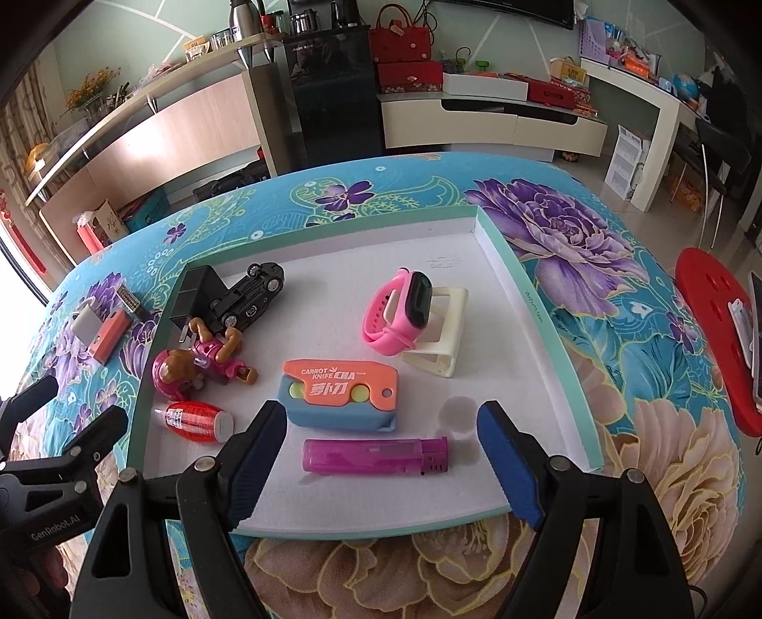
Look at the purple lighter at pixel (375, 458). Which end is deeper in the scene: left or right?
Left.

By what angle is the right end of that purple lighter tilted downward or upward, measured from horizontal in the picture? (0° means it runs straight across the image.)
1° up.

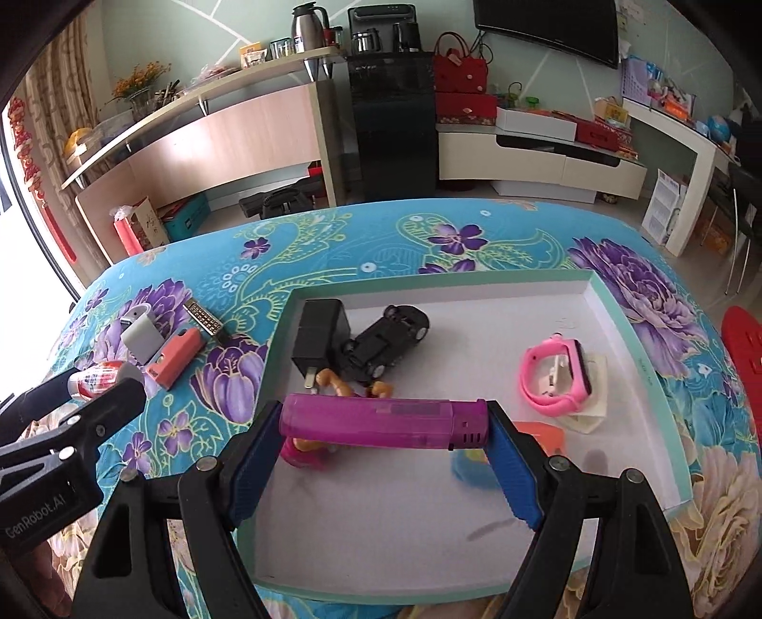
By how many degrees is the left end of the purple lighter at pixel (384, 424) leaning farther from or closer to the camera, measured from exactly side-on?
10° farther.

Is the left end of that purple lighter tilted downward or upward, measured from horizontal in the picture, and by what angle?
4° up.

